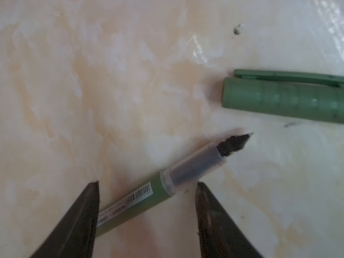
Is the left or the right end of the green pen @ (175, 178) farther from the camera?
The left end
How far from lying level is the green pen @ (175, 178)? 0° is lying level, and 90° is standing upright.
2°
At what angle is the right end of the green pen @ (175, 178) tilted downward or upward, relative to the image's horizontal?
Upward by 31°
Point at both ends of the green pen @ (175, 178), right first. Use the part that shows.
(251, 132) and (93, 227)
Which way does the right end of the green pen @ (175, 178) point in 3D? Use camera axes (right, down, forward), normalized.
(0.82, -0.52, -0.26)
